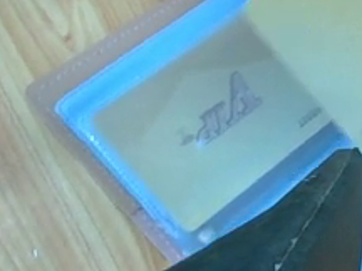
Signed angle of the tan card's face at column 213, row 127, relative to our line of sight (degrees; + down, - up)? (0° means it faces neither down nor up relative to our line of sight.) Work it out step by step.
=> Normal (right, down, forward): [0.02, -0.28, -0.96]
Result: -17
